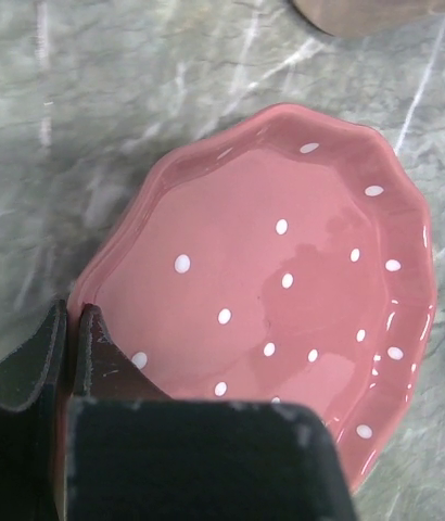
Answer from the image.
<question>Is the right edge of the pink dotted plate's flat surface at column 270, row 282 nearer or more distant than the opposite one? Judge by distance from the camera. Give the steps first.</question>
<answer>Normal (right, down, forward): x=0.62, y=0.14, z=-0.77
Result: More distant</answer>
